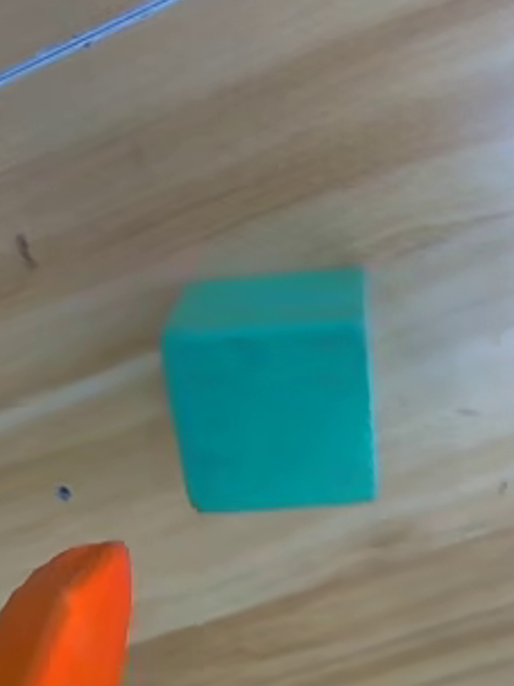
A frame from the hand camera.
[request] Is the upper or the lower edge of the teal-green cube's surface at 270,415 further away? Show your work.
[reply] Normal (right, down, forward): [-0.12, 0.31, -0.94]
Result: lower
